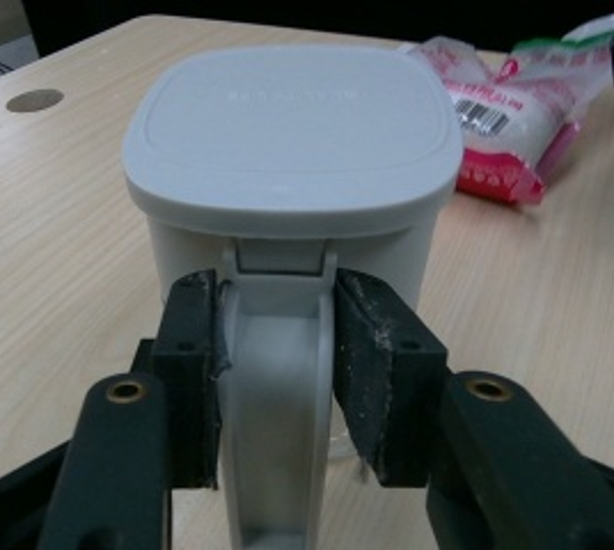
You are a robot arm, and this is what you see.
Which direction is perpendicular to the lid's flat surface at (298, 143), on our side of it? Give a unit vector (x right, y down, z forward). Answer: (0.04, -0.67, -0.74)
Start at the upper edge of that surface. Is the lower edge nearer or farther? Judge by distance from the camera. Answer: nearer
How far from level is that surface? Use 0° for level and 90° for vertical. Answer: 6°
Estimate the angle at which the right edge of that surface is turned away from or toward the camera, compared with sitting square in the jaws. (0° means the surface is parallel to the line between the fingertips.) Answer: toward by 4°
